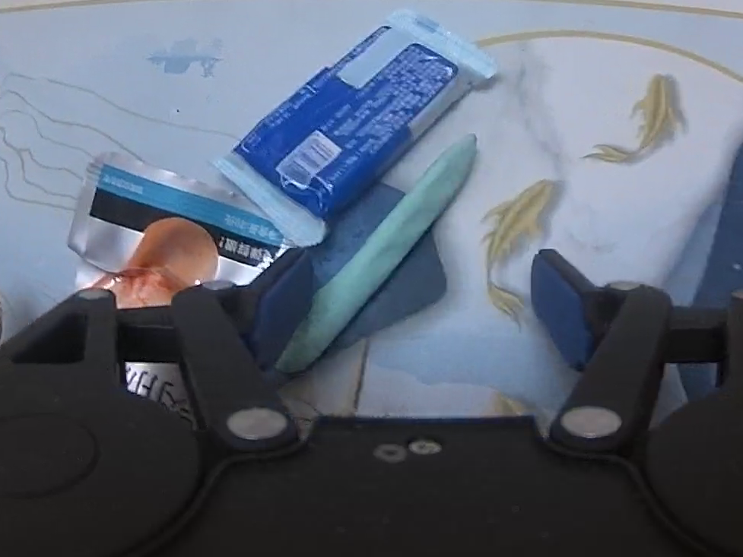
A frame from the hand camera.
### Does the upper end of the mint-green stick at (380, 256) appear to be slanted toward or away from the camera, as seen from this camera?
away

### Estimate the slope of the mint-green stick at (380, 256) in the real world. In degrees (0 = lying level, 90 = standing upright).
0 degrees

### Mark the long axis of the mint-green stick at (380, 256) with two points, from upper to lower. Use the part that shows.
(477, 138) and (281, 372)

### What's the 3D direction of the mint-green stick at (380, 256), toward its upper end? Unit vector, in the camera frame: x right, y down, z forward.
[0.63, -0.76, 0.18]

